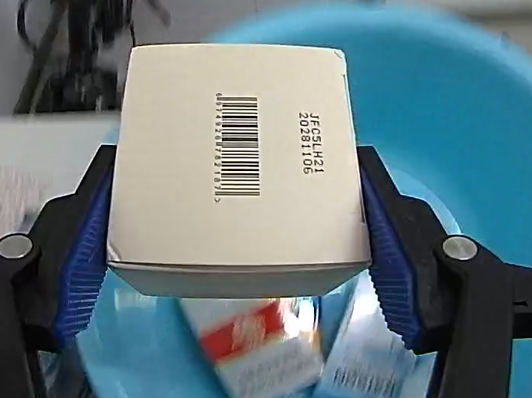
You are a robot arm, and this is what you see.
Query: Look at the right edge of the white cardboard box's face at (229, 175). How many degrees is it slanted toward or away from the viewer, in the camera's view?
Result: 2 degrees away
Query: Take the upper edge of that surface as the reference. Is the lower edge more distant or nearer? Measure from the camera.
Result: nearer
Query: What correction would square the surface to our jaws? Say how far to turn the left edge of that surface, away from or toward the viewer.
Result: turn it 2 degrees away from the viewer
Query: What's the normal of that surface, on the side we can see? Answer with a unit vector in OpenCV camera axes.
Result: [0.10, -0.32, -0.94]
